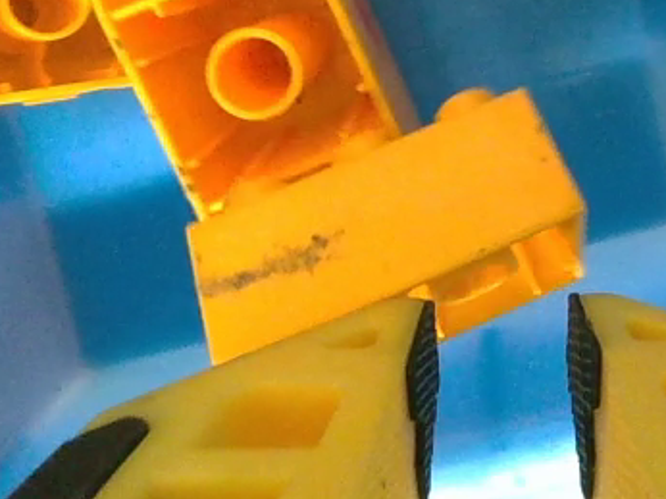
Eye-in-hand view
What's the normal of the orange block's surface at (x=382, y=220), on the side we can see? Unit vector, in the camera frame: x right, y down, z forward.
x=-0.37, y=-0.25, z=-0.89
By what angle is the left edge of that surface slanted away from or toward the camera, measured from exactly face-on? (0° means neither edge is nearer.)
away from the camera by 19°
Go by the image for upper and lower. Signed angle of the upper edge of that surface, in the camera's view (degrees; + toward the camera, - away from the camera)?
-17
